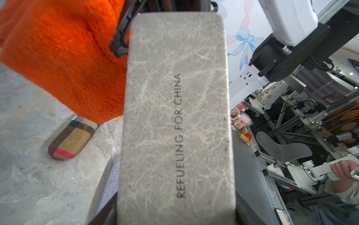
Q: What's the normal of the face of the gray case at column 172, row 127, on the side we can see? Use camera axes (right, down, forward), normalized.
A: [-0.01, -0.20, -0.98]
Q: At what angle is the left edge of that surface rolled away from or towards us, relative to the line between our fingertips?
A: away by 2°
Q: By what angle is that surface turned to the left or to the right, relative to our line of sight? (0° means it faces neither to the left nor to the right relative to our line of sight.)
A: left by 4°
